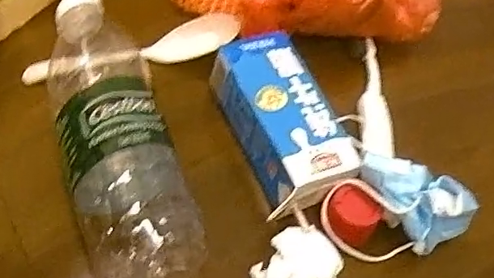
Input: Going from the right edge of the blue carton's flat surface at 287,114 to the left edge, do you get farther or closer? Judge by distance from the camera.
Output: Closer
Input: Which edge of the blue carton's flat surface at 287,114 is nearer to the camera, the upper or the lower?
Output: Lower
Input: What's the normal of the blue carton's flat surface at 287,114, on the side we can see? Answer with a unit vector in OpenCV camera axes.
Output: [0.19, -0.60, -0.78]
